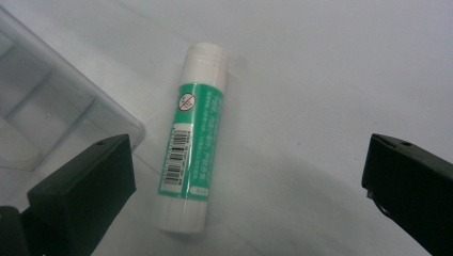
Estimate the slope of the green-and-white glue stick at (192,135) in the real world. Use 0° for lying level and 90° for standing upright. 0 degrees.
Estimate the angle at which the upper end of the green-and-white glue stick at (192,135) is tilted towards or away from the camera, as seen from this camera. Away by 16 degrees.
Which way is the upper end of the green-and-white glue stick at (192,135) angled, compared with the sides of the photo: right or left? Right.
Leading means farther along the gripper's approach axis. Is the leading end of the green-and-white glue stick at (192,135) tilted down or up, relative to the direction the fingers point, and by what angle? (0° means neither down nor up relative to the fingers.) Up by 55 degrees.
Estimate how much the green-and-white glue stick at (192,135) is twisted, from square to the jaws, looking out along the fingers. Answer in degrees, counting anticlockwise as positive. -8
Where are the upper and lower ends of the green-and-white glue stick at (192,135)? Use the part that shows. (208,43) and (176,232)
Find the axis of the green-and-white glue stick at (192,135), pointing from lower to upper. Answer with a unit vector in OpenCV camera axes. [0.12, -0.95, 0.29]
